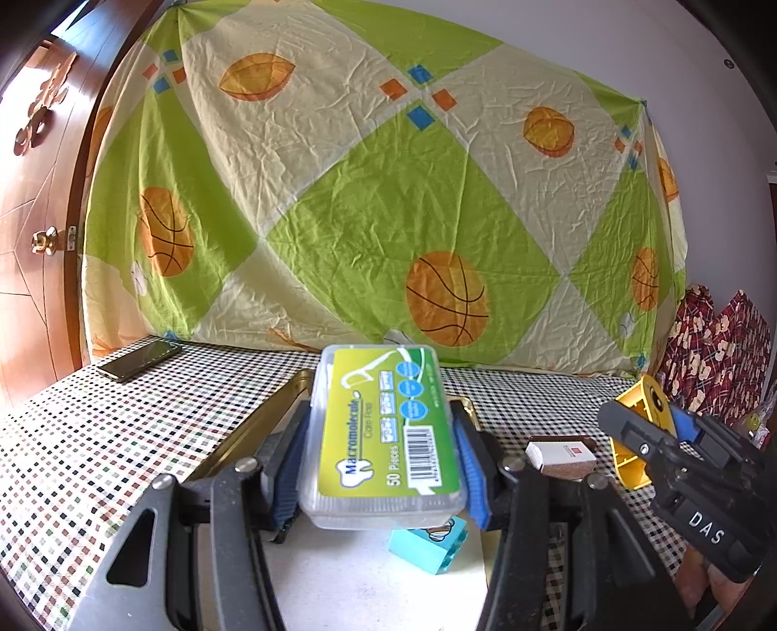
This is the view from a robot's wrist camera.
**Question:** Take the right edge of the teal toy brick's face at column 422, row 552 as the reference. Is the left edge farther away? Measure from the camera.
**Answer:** Yes.

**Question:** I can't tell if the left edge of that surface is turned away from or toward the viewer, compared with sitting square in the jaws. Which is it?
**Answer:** Away.

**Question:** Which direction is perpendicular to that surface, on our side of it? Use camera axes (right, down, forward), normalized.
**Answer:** [-0.55, 0.04, -0.84]

